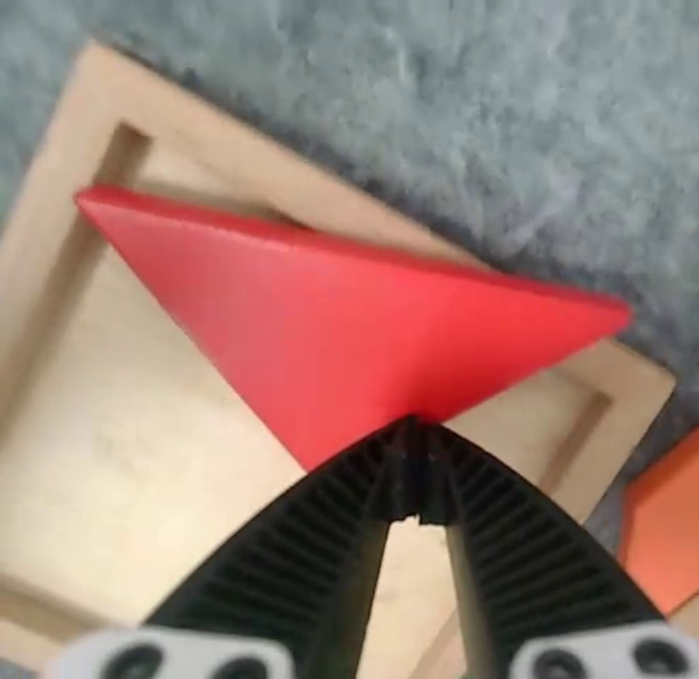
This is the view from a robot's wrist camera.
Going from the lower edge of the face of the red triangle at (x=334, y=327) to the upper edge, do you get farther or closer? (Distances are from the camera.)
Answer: Closer
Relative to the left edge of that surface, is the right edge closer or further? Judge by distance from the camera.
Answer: Closer
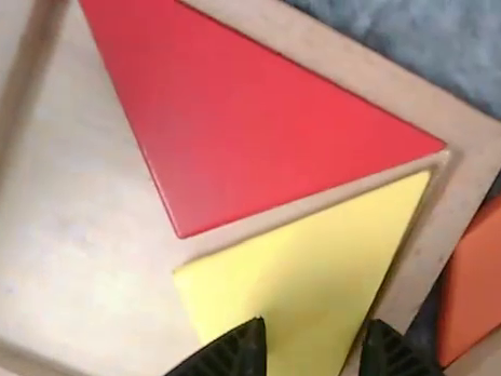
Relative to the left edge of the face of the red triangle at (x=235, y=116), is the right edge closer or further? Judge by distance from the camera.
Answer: Closer
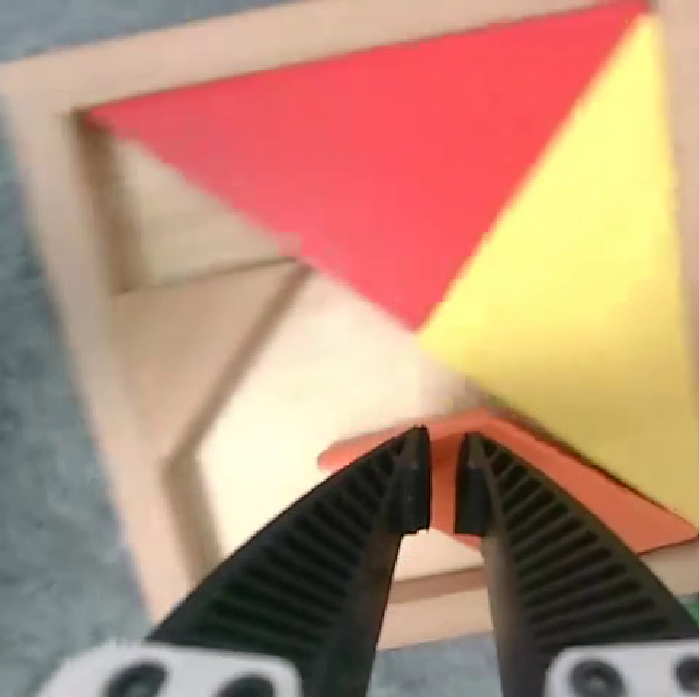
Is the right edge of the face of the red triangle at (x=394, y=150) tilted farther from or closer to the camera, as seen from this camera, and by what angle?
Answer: Closer by 7°
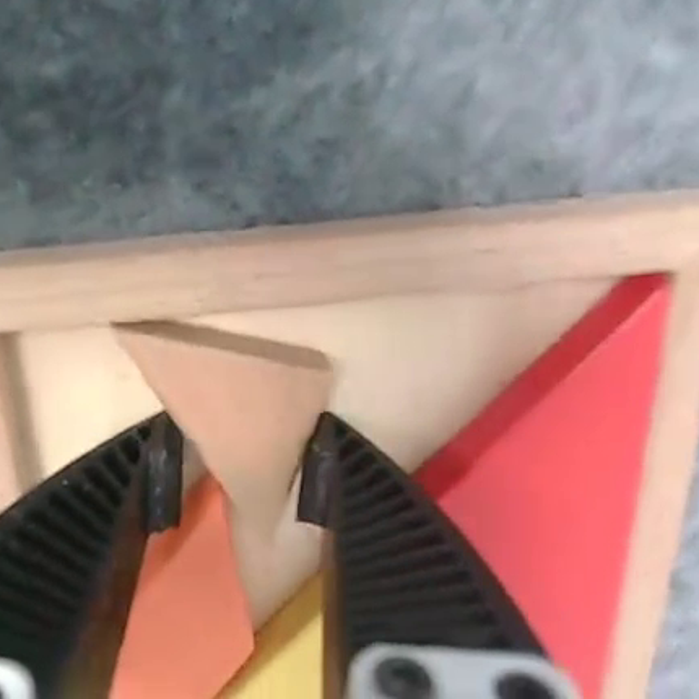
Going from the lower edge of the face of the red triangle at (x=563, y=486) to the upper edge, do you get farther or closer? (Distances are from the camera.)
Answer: Closer
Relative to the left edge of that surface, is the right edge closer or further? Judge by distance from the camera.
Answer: Further
